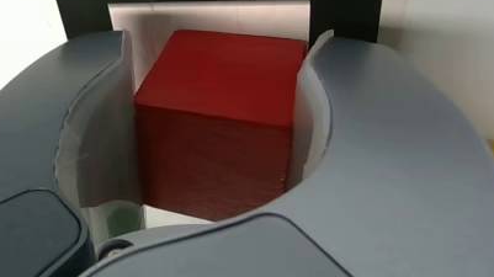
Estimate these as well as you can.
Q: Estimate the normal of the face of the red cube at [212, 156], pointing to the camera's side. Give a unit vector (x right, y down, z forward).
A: [-0.16, 0.60, -0.78]
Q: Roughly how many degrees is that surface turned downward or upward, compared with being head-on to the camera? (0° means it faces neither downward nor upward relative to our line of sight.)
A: down by 40°
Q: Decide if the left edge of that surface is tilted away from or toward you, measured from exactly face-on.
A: away
